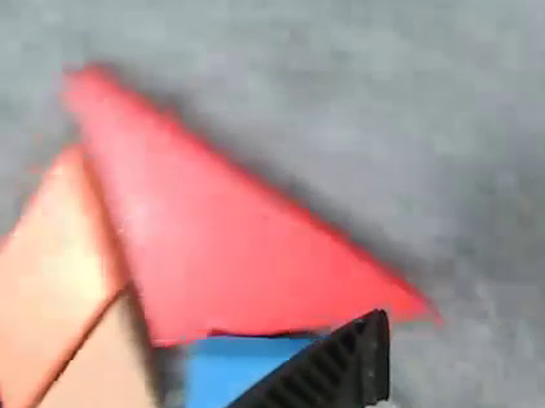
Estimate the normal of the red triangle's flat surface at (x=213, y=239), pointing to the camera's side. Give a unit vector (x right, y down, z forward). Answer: (-0.14, 0.22, -0.97)
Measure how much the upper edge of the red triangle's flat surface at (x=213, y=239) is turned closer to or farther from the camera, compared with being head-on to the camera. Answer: closer by 16°
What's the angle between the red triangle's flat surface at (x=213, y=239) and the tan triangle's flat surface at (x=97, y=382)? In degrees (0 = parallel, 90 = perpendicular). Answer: 5°
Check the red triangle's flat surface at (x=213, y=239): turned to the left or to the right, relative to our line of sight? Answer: left
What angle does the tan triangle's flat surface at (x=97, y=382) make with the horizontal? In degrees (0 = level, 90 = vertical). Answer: 5°
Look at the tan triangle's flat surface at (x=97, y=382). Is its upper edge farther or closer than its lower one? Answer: closer
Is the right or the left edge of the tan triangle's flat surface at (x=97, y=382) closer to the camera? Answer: right
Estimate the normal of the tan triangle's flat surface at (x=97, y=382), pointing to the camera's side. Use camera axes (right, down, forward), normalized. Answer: (-0.08, 0.28, -0.96)
